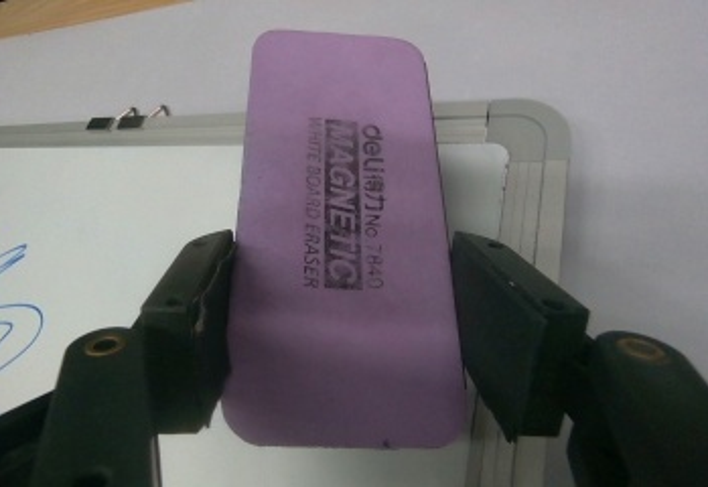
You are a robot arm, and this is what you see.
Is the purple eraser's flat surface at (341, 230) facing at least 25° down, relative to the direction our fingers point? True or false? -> False.
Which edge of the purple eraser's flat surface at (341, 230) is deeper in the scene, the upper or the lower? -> Upper.
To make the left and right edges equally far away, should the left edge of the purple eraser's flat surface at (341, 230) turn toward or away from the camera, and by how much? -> Turn it away from the camera by 7°.
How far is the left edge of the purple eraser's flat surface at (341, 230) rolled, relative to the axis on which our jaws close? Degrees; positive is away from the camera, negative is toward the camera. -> -1
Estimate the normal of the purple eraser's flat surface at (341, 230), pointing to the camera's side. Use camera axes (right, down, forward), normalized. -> [0.14, -0.35, -0.93]
